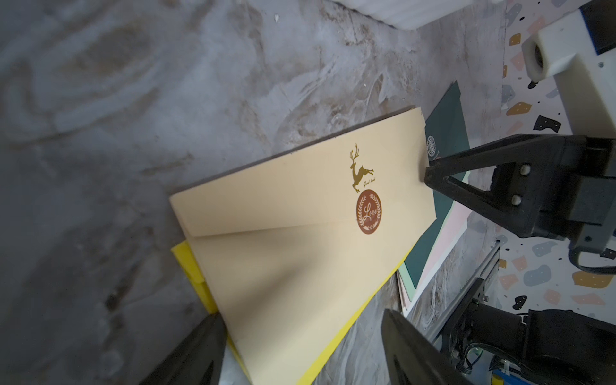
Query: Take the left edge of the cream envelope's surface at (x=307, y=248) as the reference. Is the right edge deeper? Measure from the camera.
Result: Yes.
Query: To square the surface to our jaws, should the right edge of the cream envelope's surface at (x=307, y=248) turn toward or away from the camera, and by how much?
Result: Turn it 38° toward the camera.
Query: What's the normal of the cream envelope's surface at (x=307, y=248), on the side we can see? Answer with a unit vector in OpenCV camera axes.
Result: (0.63, 0.03, -0.78)
